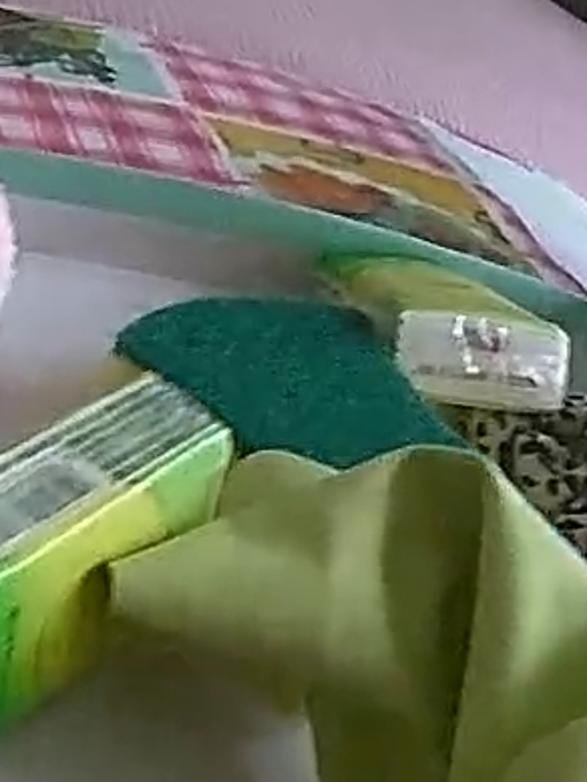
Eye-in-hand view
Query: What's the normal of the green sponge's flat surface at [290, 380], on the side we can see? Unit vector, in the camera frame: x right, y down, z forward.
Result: x=0.35, y=-0.78, z=-0.52
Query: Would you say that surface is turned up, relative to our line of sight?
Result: yes
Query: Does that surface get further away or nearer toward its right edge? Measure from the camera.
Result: further away
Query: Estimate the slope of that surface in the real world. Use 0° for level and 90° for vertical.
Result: 1°
